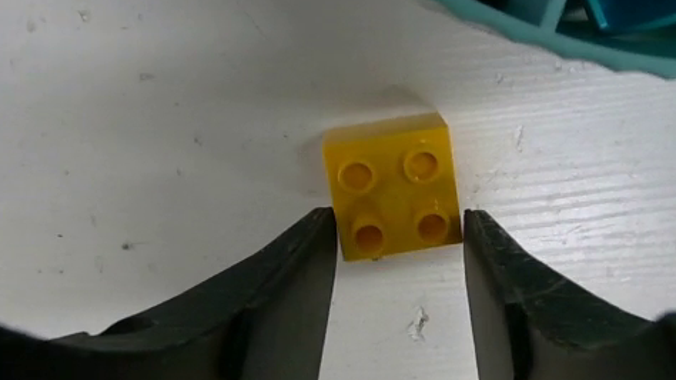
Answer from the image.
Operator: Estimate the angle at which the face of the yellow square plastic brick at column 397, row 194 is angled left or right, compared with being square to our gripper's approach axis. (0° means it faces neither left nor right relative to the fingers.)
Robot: 0 degrees
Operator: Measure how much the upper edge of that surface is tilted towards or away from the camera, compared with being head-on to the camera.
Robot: towards the camera by 16 degrees
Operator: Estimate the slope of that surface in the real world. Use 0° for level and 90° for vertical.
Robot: 6 degrees
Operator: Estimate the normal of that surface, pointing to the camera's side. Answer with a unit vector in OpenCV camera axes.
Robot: x=-0.13, y=0.26, z=-0.96
